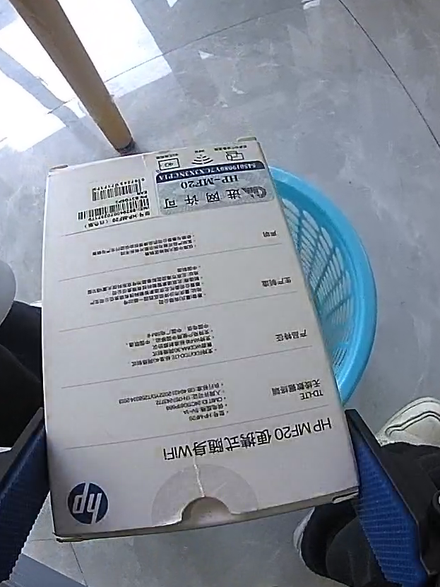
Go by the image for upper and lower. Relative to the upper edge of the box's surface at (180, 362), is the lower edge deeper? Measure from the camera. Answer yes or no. no
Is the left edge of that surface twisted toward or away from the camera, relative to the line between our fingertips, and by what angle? away by 2°
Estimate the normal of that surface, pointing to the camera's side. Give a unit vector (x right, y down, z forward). x=0.02, y=-0.45, z=-0.89
